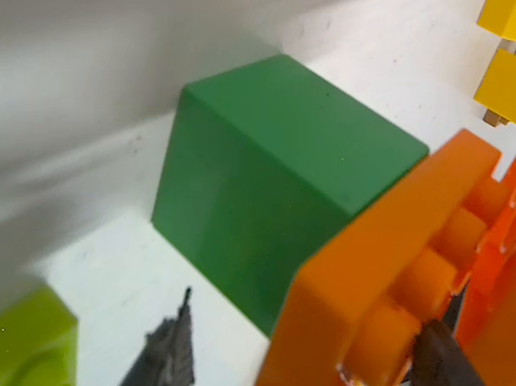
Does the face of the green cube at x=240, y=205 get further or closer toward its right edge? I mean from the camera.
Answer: closer
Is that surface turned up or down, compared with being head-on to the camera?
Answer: down
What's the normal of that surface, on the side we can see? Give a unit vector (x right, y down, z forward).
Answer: (-0.60, 0.35, -0.72)
